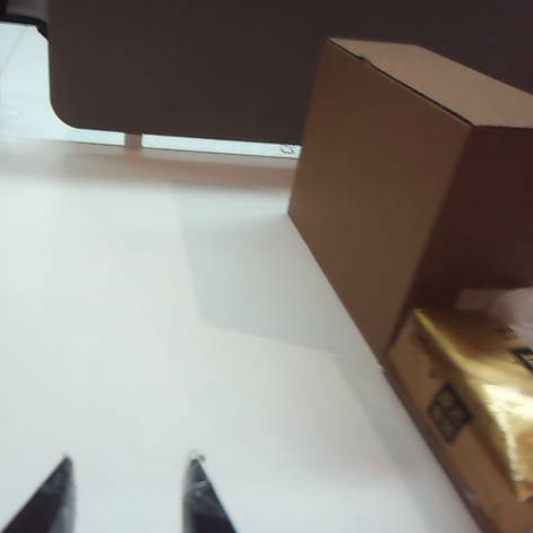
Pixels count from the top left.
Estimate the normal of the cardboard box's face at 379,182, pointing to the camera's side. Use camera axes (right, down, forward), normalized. x=-0.96, y=-0.01, z=-0.29
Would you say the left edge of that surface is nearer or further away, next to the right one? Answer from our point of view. Further away.
